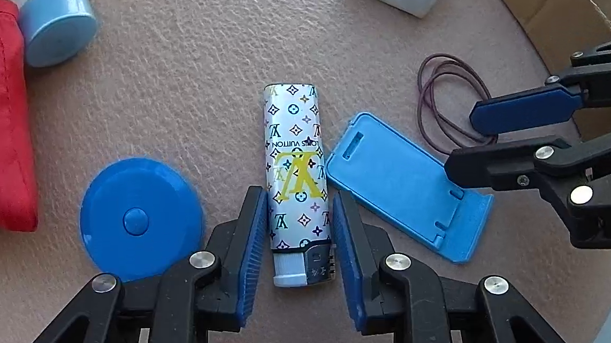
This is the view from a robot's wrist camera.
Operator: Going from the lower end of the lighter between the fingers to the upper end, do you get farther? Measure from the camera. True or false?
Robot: True.
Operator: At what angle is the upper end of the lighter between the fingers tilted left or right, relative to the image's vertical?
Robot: 4° left.
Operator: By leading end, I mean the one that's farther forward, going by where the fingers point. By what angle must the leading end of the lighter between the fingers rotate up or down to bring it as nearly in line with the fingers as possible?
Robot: Turn it 51° down.
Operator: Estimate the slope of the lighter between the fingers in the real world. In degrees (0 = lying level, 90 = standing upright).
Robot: 0°.
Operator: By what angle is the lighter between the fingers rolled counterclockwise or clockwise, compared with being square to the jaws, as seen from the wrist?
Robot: 5° counterclockwise.
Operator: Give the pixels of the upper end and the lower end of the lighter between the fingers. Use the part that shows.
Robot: (289, 82) and (302, 287)
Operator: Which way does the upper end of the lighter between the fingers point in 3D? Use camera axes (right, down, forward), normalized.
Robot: x=-0.07, y=-0.97, z=0.22
